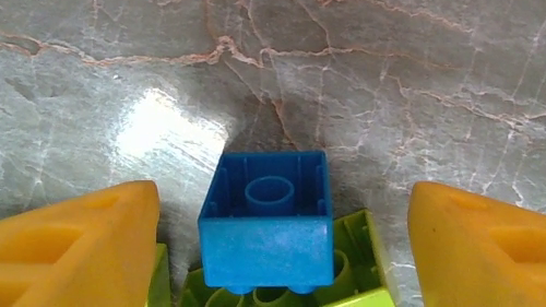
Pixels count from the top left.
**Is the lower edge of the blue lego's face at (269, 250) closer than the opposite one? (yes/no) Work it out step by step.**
Normal (right, down, forward): [-0.07, 0.47, -0.88]
Result: No

